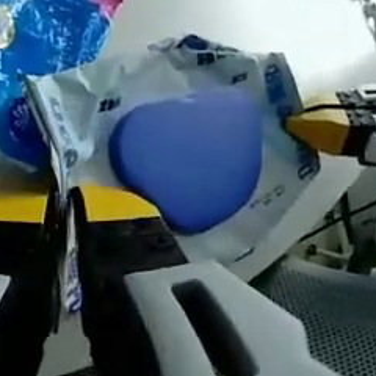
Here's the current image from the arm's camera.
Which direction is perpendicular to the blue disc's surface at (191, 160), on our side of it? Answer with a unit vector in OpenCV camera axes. (0.67, -0.14, -0.72)
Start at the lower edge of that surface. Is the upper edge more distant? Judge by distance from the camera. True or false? true
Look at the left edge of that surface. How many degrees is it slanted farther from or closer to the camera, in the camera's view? closer to the camera by 44°
